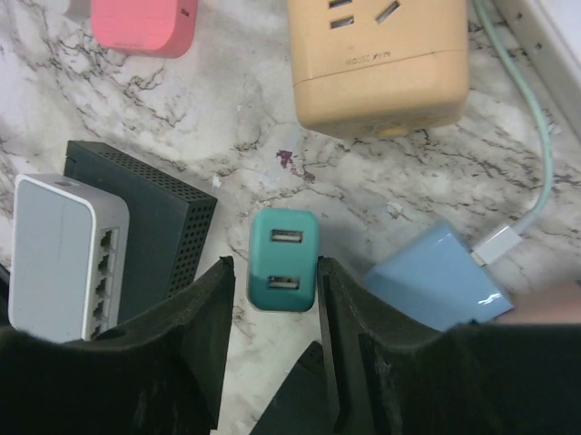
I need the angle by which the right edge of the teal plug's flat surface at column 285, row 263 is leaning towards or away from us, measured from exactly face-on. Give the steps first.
Normal (right, down, forward): [0.07, -0.04, -1.00]
Result: 3 degrees away from us
